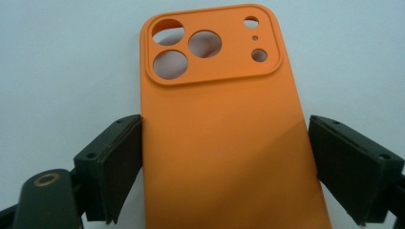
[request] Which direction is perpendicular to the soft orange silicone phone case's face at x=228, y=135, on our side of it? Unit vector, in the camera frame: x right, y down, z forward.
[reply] (-0.01, -0.25, -0.97)
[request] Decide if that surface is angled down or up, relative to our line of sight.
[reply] Up
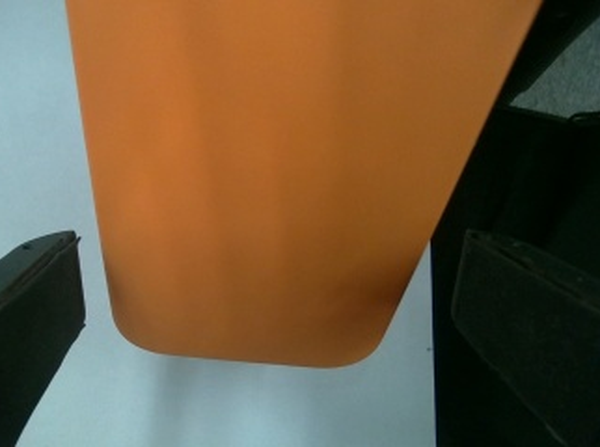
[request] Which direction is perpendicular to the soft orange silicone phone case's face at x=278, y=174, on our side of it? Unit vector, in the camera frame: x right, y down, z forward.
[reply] (0.10, 0.60, -0.79)
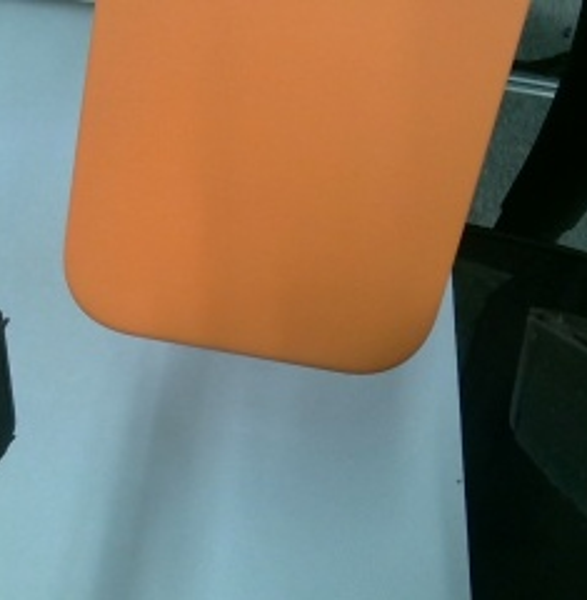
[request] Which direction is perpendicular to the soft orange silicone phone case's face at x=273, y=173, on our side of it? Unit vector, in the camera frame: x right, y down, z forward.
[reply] (0.15, 0.24, -0.96)
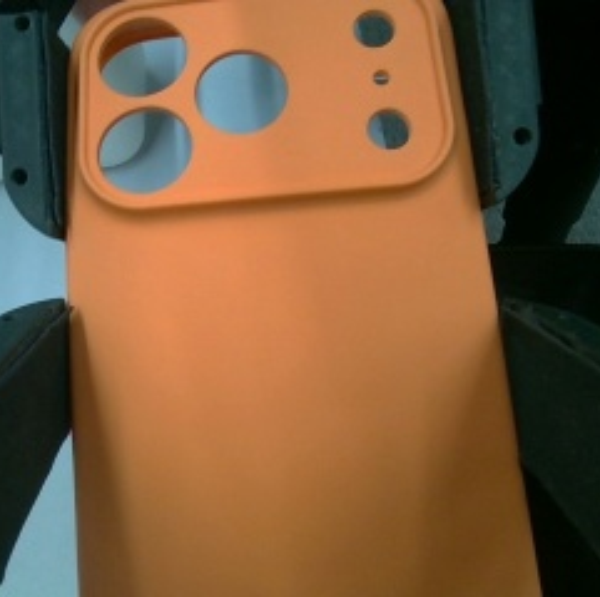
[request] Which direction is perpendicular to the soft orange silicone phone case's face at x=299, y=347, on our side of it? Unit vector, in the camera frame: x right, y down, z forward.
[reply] (0.07, -0.14, -0.99)
